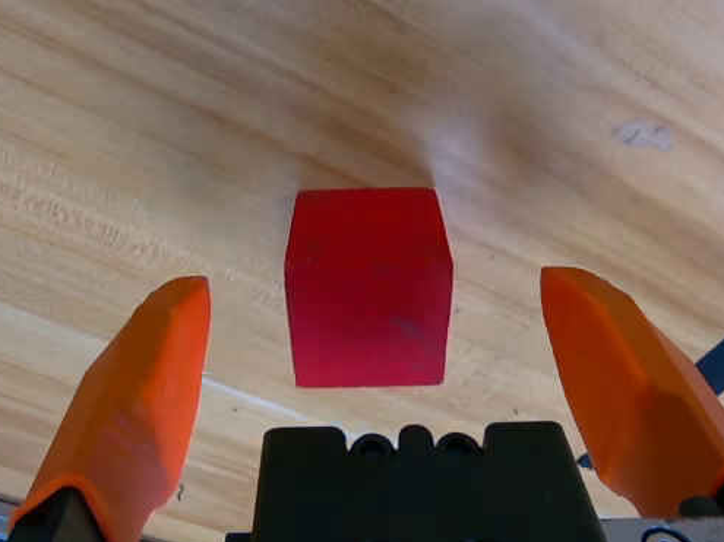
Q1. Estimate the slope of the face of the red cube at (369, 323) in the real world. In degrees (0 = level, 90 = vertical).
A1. 0 degrees

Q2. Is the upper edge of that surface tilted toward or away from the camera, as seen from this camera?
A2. toward

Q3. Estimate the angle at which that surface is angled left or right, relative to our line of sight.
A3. 2 degrees right

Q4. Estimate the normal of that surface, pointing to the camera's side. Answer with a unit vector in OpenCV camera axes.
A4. x=0.02, y=0.57, z=-0.82

